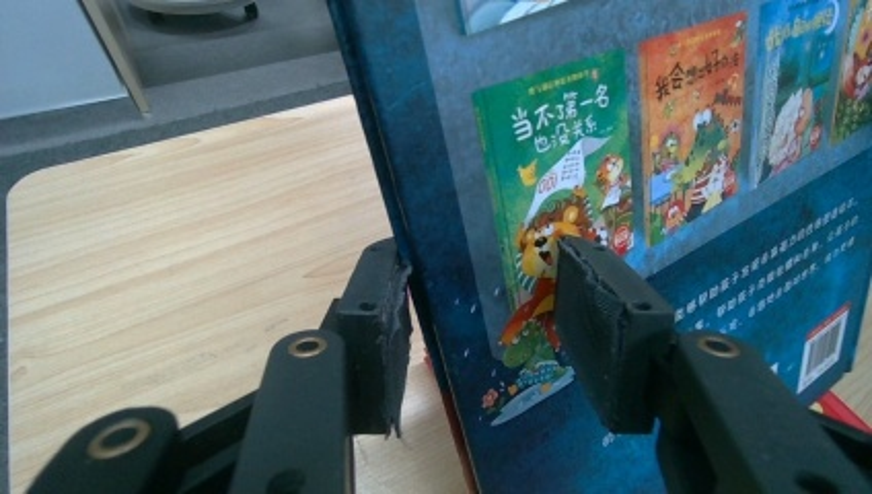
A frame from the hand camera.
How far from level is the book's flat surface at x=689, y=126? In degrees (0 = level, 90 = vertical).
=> 57°
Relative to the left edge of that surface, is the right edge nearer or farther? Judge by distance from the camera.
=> Farther
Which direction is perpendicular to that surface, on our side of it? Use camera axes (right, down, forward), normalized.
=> x=0.44, y=0.24, z=-0.86
